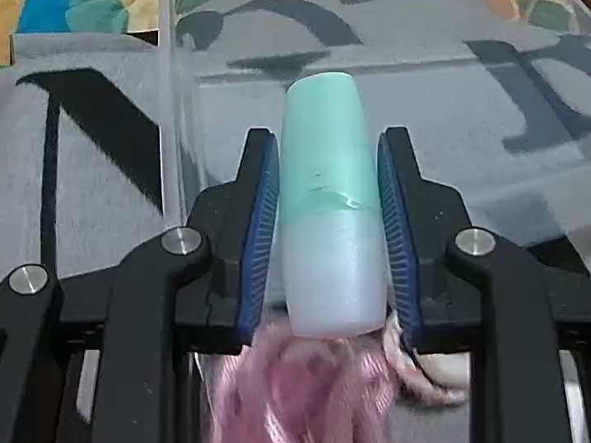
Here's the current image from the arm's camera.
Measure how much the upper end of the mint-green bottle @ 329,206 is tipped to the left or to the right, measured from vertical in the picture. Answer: To the left by 4 deg
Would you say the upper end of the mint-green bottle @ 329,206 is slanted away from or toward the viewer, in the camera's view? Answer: Away from the viewer
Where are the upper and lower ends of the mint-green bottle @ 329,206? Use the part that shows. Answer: 320,72 and 339,338
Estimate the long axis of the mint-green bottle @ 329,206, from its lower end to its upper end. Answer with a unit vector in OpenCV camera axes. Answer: [-0.03, -0.93, 0.36]
